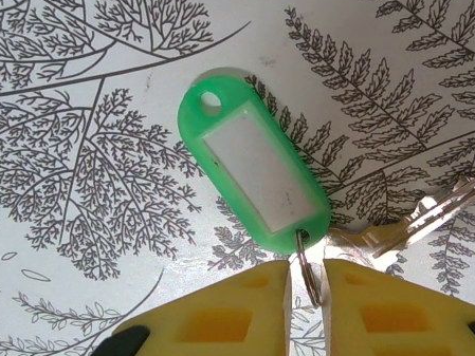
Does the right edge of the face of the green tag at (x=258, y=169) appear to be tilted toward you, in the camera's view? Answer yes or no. yes
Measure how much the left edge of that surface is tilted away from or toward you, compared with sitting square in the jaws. away by 3°
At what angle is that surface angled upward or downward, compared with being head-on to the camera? down by 15°
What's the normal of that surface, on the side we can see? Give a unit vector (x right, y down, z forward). [-0.20, 0.27, -0.94]
